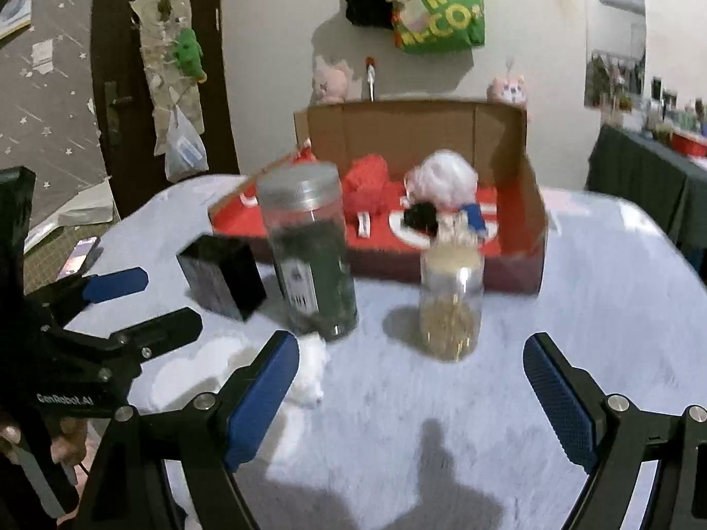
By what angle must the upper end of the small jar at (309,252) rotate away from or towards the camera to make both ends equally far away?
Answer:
Turn it away from the camera by 29°.
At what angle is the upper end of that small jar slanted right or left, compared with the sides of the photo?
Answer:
Left by 12°.
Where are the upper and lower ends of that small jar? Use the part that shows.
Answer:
(293,164) and (330,340)
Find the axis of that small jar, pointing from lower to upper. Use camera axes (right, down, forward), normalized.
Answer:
(-0.13, -0.85, -0.50)
